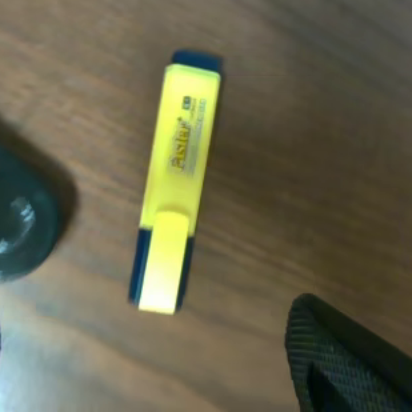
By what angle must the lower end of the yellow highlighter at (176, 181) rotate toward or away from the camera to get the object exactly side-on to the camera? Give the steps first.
Ends: lower (154, 311); upper (199, 52)
Axis, upper to lower (right, down, forward): [-0.17, 0.98, -0.07]
Result: turn it 7 degrees away from the camera

